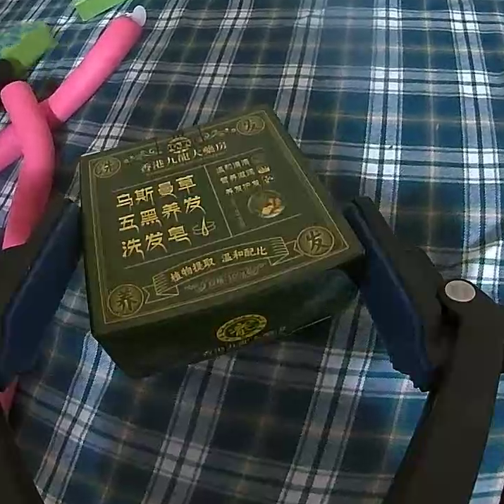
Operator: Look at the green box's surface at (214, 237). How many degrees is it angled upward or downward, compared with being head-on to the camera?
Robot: upward by 35 degrees
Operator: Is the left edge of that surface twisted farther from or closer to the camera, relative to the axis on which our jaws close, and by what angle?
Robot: farther from the camera by 7 degrees
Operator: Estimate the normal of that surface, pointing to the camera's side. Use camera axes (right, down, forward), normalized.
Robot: x=-0.07, y=-0.54, z=-0.84
